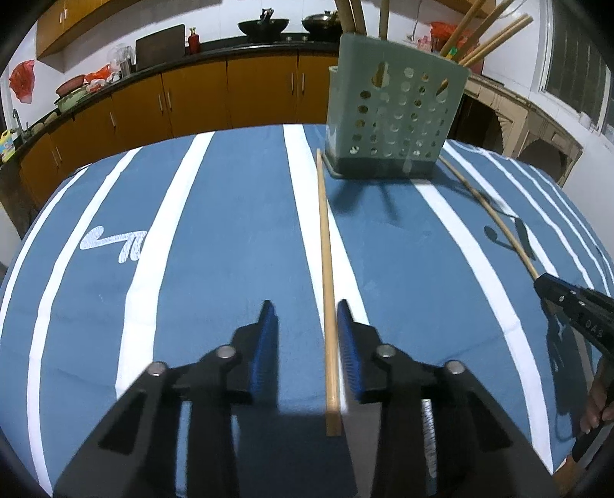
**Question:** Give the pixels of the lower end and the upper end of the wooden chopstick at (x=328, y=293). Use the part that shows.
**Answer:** (x=333, y=435) and (x=318, y=149)

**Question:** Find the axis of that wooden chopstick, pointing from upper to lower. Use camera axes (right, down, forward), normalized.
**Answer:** [0.00, 0.76, -0.65]

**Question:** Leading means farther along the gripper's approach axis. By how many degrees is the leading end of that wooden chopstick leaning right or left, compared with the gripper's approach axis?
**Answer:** right by 1°

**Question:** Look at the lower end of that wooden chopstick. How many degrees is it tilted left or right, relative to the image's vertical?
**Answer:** right by 3°

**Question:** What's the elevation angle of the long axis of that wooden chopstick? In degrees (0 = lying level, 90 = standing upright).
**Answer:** 0°

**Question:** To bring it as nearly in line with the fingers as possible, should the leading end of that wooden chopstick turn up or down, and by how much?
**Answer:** turn it down by 34°

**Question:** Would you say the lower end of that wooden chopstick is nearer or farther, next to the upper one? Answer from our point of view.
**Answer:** nearer

